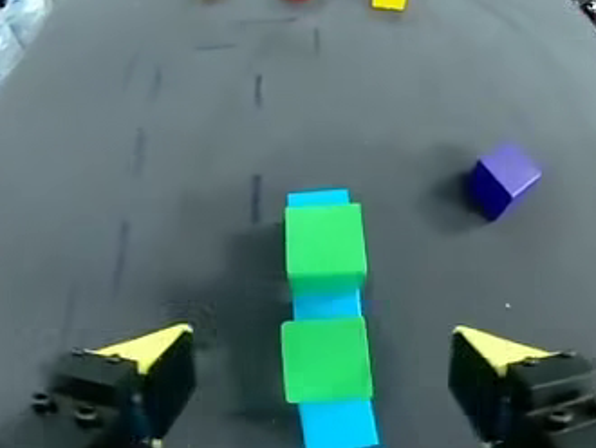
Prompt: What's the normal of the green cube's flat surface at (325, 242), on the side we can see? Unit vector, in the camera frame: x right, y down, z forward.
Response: x=-0.04, y=-0.41, z=-0.91

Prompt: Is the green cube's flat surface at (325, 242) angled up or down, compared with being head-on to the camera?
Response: up

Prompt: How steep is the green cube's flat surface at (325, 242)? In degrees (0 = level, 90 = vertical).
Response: 2°

